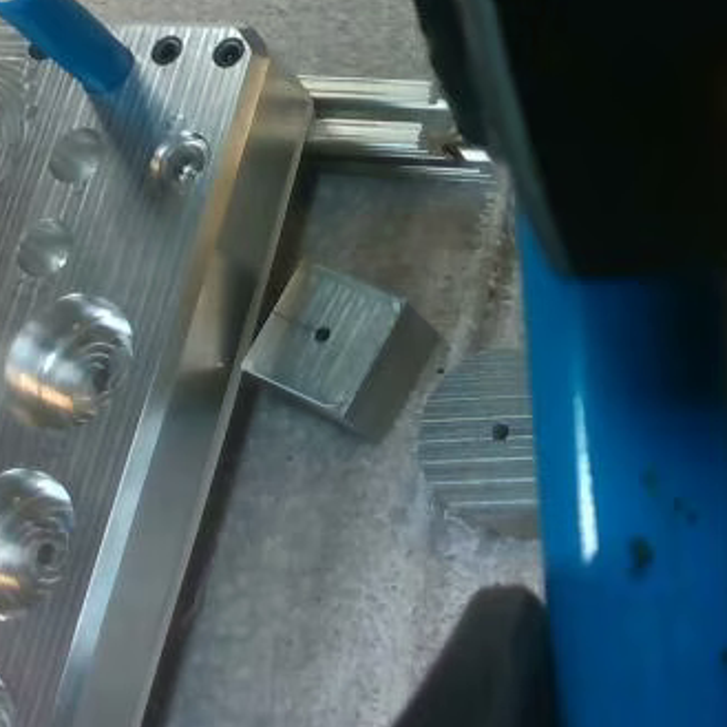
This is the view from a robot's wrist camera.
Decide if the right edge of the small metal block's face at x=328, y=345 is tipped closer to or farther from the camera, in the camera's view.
Closer.
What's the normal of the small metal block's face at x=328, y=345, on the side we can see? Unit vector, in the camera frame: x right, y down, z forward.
x=-0.40, y=-0.30, z=-0.86
